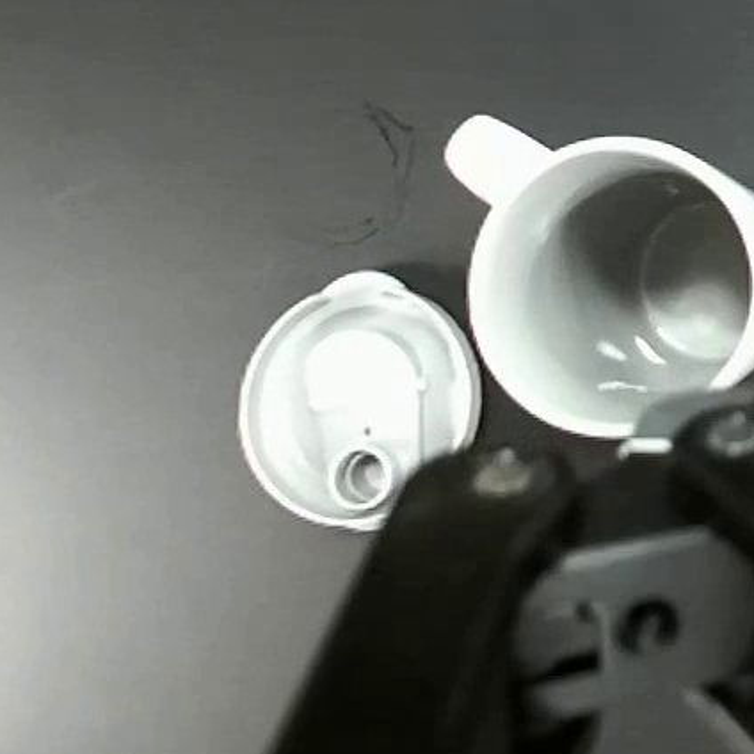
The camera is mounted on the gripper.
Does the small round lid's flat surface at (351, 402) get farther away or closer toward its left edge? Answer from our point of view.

farther away

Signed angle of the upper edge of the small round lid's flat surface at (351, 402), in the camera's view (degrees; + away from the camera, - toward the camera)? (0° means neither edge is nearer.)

1

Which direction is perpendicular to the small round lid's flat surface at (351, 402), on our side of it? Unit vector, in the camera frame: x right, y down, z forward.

x=-0.38, y=-0.03, z=-0.92

